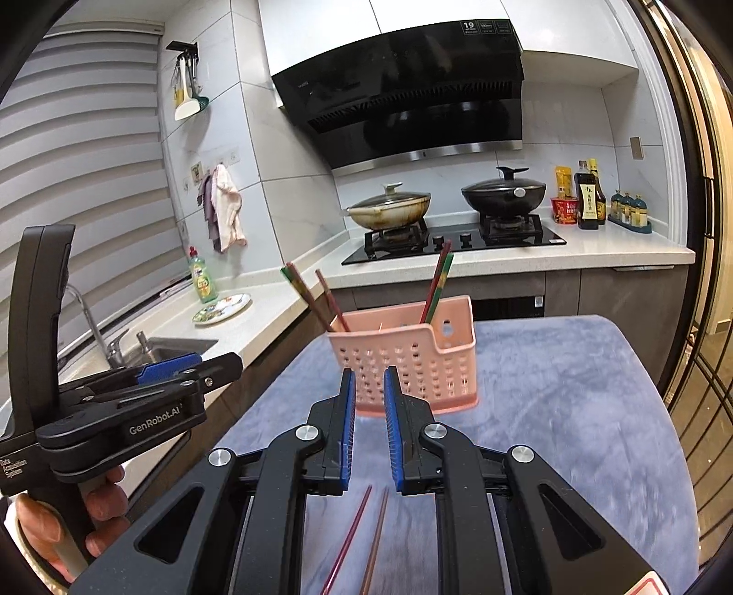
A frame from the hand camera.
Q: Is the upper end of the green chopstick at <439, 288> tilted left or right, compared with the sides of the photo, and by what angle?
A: 19° right
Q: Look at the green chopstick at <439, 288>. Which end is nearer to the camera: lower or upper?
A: upper
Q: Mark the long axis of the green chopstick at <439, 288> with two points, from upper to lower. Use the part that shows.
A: <451, 252> and <427, 323>
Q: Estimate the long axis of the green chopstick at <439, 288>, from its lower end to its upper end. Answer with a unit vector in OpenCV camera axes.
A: x=0.20, y=-0.86, z=-0.46
